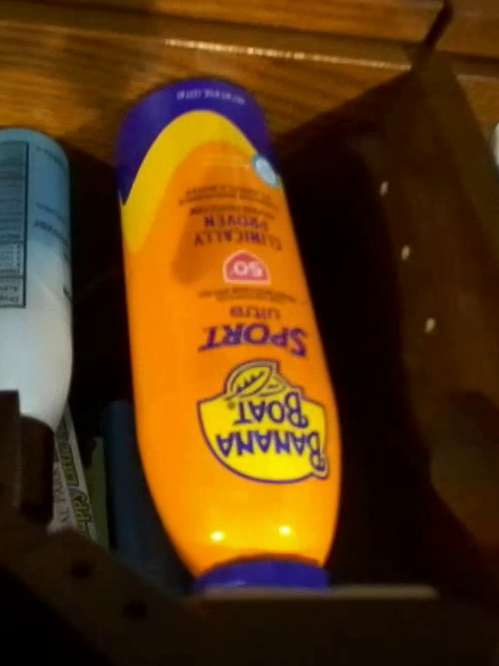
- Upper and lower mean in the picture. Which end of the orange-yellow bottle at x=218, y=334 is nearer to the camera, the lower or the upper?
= The lower end
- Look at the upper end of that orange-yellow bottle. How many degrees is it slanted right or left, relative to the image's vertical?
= Left by 6 degrees
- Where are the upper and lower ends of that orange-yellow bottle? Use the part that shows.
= x=190, y=81 and x=247, y=592
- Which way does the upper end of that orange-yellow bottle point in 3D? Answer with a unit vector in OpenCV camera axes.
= x=-0.11, y=-0.84, z=0.53
